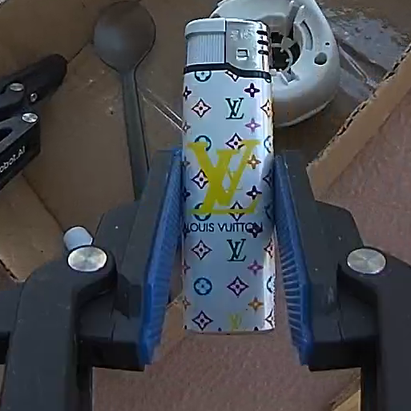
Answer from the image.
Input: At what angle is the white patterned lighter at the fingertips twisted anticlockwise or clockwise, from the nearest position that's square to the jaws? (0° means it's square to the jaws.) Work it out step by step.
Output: Ends: upper (229, 17); lower (227, 334)
Axis, lower to upper (right, down, forward): x=0.01, y=-1.00, z=-0.05
Fingers: x=0.04, y=-0.56, z=0.83
Result: 0°
